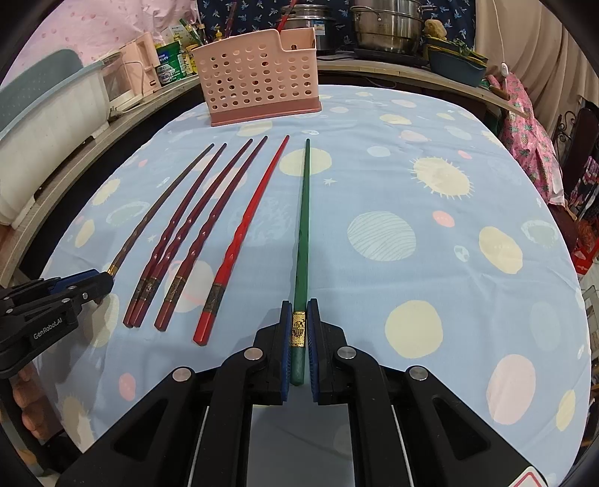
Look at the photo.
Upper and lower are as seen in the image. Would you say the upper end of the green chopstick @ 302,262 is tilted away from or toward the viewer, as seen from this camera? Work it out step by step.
Ends: upper 307,138; lower 296,385
Axis, lower to upper (right, down, forward): x=0.04, y=-0.76, z=0.65
Result: away
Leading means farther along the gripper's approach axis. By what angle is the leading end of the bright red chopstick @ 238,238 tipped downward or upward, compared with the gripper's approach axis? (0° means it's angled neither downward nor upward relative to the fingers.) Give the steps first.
Ends: upper 288,135; lower 199,344
Axis, lower to upper (right, down, forward): x=0.18, y=-0.78, z=0.61
Fingers: x=0.00, y=-0.22, z=0.98
Result: 39° up
